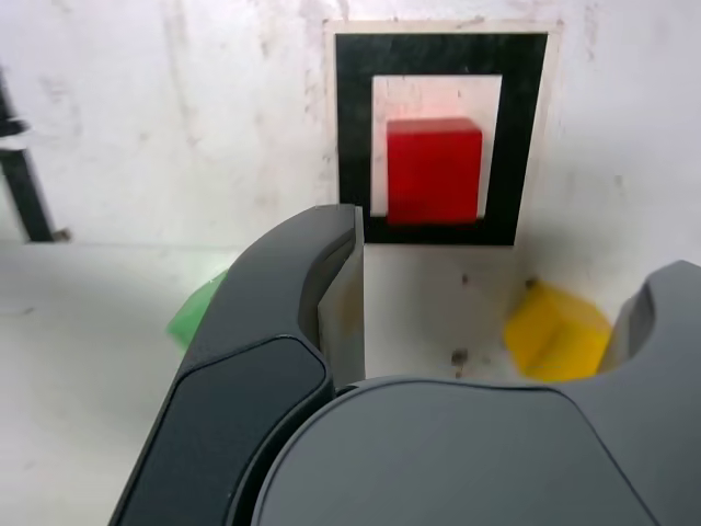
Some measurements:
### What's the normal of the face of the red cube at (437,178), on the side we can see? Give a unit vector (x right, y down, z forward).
x=-0.08, y=0.46, z=-0.89

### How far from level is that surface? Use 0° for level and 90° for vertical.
2 deg

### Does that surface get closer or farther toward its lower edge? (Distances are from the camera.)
farther

